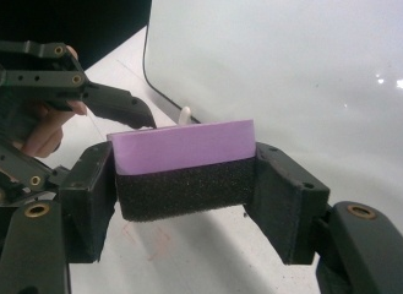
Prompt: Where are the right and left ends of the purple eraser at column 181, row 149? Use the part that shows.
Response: column 255, row 140 and column 110, row 157

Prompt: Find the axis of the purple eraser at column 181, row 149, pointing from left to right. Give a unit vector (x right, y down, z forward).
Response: [0.95, -0.11, 0.29]

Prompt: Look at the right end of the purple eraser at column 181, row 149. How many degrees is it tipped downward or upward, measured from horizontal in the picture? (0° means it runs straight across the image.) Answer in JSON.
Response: {"direction": "up", "degrees": 7}

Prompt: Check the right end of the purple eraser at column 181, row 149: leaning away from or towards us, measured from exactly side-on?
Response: away

